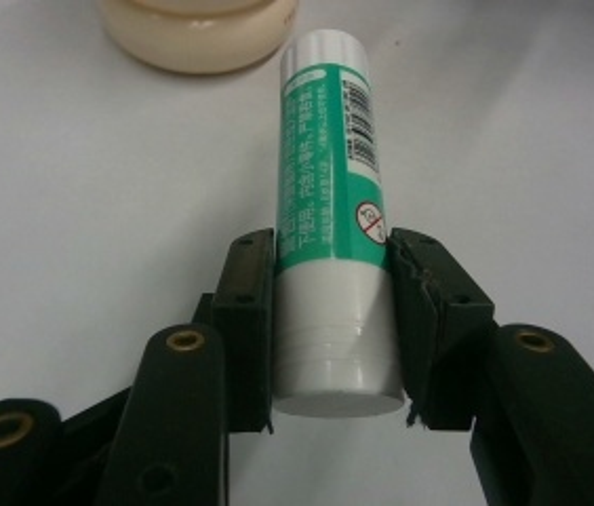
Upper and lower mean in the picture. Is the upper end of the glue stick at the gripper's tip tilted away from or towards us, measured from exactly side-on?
away

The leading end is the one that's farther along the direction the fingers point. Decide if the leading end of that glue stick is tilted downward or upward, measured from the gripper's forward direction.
up

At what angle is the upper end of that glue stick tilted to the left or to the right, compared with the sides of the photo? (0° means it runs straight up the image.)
2° left

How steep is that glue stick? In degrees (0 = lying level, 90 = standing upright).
0°

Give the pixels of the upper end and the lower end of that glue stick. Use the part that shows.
<323, 30> and <334, 416>

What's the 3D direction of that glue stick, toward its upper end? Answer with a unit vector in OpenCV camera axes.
[0.01, -0.87, 0.48]

